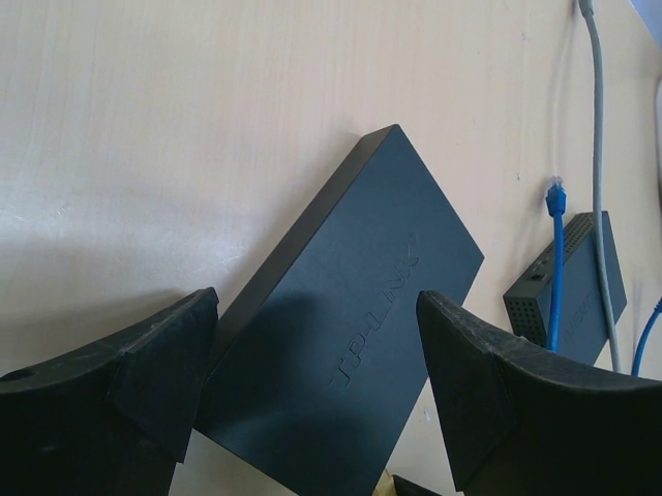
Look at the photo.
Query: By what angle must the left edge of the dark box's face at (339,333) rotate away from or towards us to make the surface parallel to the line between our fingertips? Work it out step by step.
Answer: Normal (right, down, forward): (0.62, -0.07, -0.78)
Line between the fingertips: (1.00, -0.01, -0.01)
Result: Turn it 39° away from us
